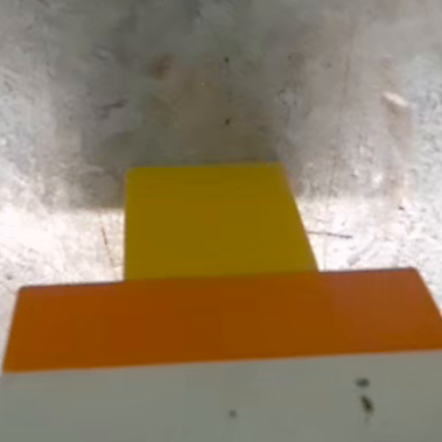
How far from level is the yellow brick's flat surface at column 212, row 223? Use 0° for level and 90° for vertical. 88°.
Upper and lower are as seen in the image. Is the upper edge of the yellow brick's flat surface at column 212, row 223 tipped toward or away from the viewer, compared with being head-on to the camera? Away.
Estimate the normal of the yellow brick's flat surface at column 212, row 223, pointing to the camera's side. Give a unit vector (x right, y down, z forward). x=-0.04, y=-0.88, z=-0.47
